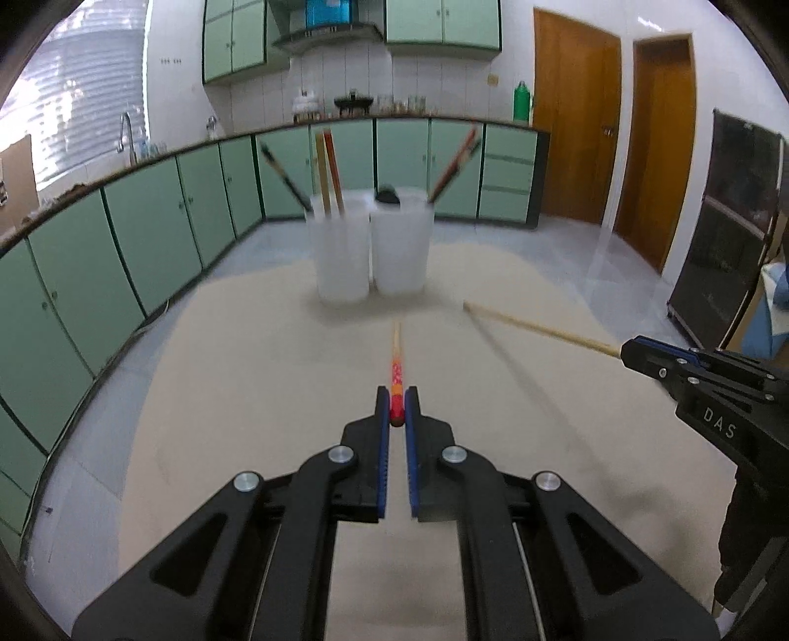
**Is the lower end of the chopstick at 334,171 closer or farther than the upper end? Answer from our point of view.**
farther

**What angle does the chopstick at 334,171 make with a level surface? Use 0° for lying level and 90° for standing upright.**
62°

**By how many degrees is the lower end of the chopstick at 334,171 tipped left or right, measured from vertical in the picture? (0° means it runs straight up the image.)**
right by 11°

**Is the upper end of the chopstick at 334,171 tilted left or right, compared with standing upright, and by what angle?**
left by 5°

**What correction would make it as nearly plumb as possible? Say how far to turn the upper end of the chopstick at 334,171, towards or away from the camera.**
turn it away from the camera by 27°

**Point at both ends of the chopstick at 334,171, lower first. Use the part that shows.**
342,215 and 326,129

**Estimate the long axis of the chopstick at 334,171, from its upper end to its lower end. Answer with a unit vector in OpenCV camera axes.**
(0.00, 0.41, 0.91)

